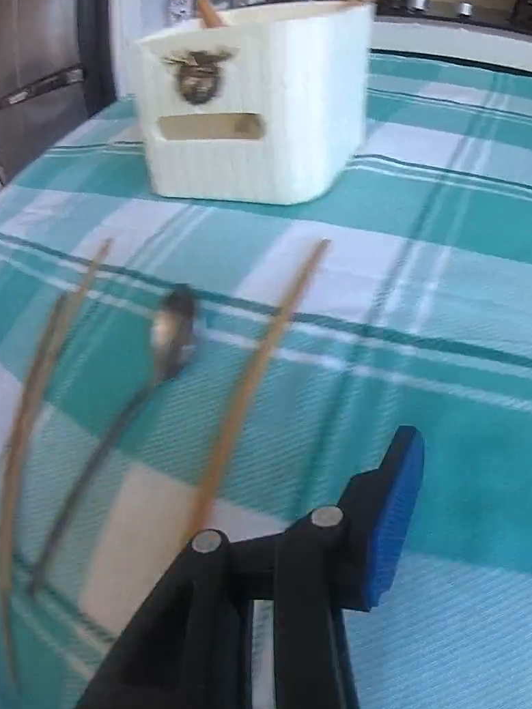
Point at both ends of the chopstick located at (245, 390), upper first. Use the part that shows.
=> (325, 238) and (188, 549)
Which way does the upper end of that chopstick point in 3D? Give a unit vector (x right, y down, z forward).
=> (0.39, -0.77, 0.50)
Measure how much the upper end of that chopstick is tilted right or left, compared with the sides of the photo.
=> right by 24°
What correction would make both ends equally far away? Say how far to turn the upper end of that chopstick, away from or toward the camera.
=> turn it toward the camera by 29°
